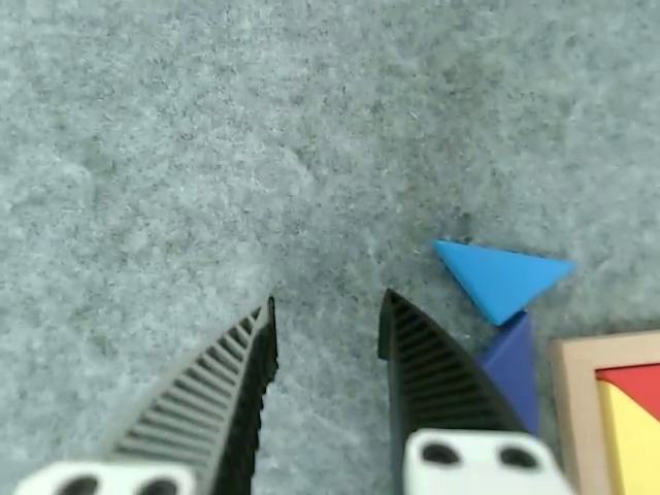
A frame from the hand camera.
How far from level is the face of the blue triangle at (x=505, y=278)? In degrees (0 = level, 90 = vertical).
2 deg
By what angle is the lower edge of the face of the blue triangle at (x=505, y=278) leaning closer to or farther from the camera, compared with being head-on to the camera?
4 deg closer
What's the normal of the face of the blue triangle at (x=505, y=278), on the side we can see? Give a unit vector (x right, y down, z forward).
x=0.04, y=-0.12, z=-0.99
